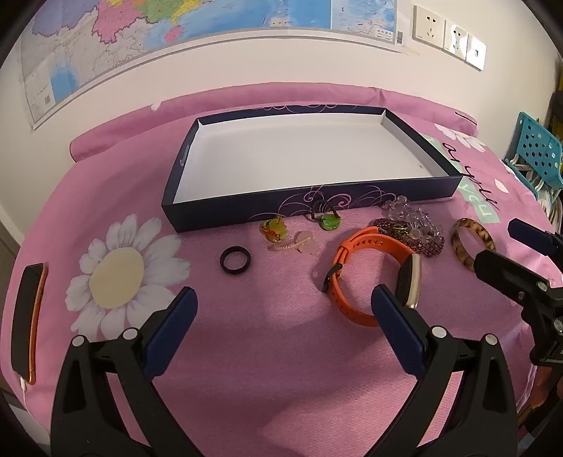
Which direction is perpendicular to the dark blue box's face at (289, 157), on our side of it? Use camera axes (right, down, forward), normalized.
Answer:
(-0.01, -0.61, -0.79)
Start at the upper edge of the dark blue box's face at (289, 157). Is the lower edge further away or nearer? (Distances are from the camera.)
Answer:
Nearer.
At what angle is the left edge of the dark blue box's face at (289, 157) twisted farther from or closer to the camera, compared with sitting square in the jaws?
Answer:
1° farther from the camera.
